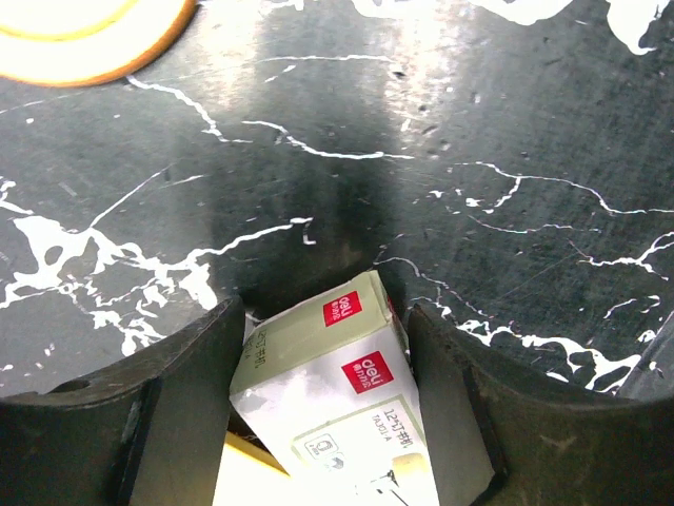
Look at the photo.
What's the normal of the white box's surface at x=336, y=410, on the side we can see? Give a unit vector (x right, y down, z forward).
[0.03, 0.41, -0.91]

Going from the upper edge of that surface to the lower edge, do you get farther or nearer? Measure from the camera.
Farther.

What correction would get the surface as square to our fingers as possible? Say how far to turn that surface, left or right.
Turn it left by 1°.

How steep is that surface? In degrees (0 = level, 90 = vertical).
3°.

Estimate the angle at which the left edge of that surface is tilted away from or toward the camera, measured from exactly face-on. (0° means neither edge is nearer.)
Toward the camera by 2°.

